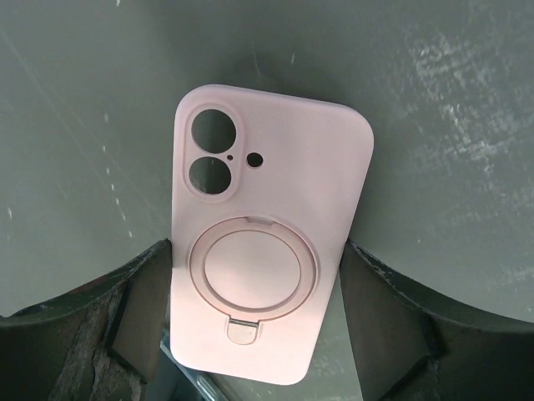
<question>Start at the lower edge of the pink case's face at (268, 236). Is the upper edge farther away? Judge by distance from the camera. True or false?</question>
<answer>False</answer>
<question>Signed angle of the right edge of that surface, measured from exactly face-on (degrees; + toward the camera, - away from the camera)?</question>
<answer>4</answer>
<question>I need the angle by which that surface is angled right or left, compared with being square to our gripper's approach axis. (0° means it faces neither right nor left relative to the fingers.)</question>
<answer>5° left</answer>
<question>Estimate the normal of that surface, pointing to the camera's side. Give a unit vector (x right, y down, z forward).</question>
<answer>x=-0.06, y=0.38, z=-0.92</answer>
